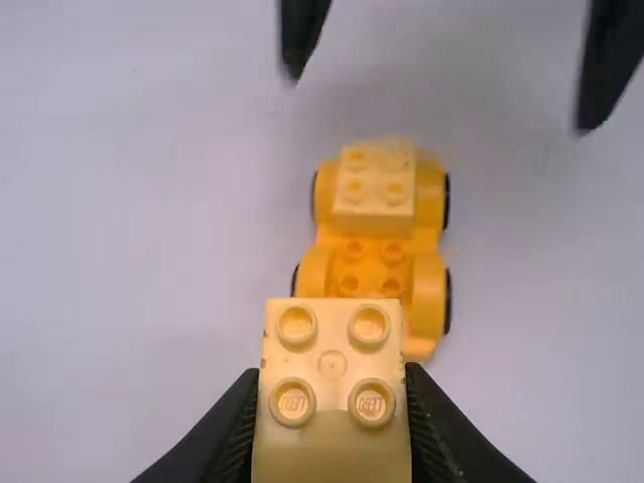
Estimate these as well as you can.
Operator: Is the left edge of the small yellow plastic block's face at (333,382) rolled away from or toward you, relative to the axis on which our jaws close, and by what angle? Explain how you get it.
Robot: Normal (right, down, forward): (-0.04, -0.49, -0.87)
Line between the fingertips: (1.00, -0.01, -0.03)
Result: Away from me by 1 degree
